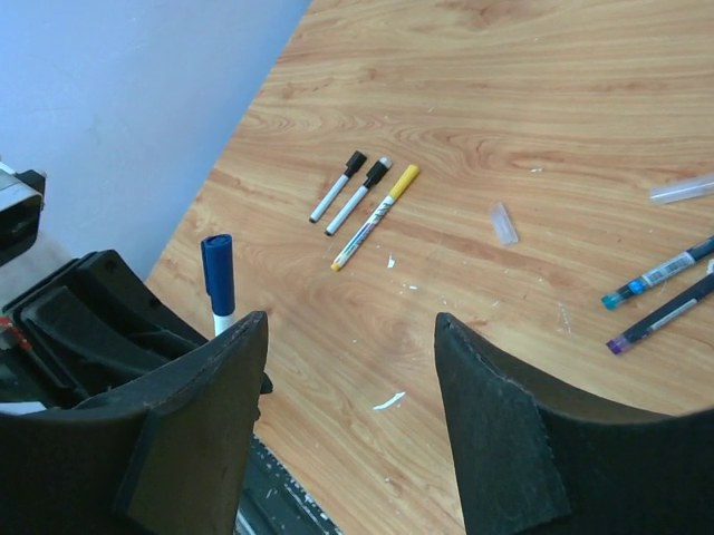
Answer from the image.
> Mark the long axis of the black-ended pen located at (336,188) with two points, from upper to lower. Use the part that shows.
(362,153) and (311,222)
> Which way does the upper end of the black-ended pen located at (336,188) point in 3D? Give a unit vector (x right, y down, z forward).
x=0.61, y=-0.79, z=-0.11
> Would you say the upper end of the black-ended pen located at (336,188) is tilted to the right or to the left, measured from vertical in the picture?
right
